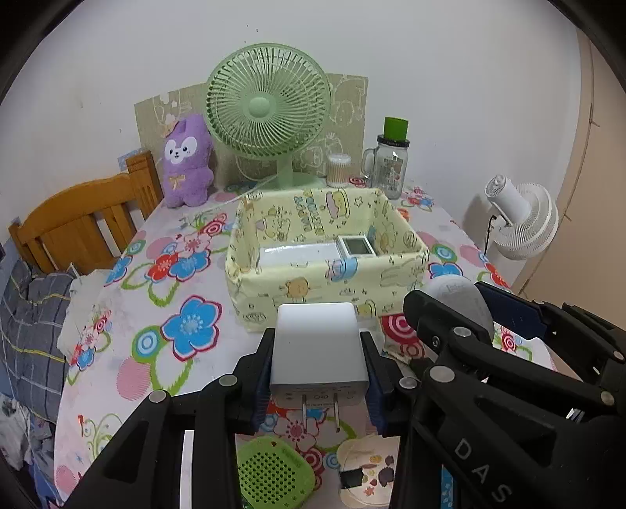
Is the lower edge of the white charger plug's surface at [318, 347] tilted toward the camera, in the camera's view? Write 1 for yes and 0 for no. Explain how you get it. Normal (right, down, forward): x=0.00, y=-0.84, z=-0.55
Result: 1
